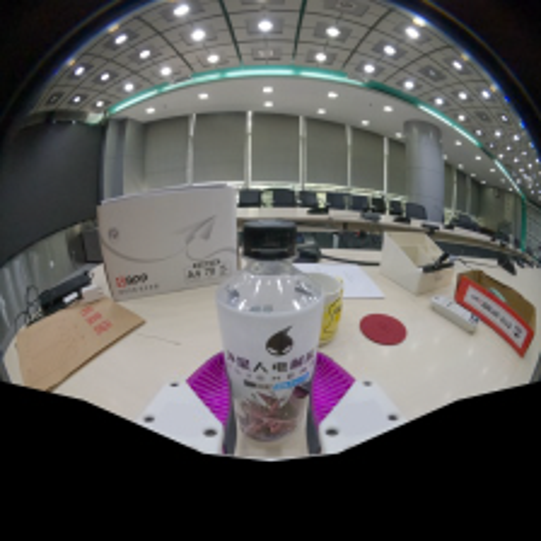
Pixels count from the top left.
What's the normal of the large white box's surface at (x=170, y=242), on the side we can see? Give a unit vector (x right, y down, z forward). (0.45, 0.34, -0.83)
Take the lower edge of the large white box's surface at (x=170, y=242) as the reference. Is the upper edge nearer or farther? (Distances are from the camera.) Nearer.
